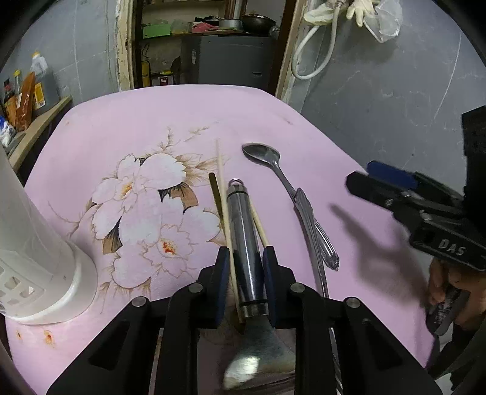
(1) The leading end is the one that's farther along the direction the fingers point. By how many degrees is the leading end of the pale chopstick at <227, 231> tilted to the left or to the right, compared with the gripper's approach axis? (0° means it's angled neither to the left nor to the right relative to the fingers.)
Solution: 10 degrees left
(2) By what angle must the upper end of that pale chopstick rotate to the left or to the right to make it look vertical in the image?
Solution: Turn it 7 degrees right
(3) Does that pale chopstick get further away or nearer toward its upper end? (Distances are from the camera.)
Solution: Further away
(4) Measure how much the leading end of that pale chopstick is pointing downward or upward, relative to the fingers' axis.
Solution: 34 degrees up
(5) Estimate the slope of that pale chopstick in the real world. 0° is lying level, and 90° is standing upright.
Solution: 4 degrees
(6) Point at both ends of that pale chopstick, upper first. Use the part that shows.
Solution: <217, 139> and <240, 323>
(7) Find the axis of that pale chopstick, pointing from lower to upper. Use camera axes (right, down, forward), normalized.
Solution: [-0.15, -0.72, 0.68]
